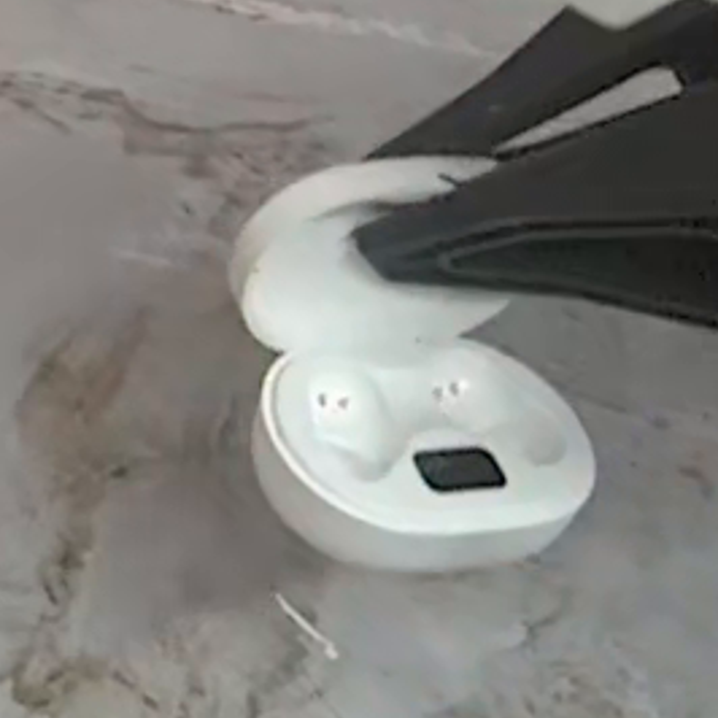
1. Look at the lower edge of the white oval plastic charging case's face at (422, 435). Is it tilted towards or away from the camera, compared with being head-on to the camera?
towards the camera
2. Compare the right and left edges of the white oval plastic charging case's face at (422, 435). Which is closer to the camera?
the left edge
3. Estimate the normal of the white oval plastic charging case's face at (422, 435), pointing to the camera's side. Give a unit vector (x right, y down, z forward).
x=0.36, y=-0.55, z=-0.76
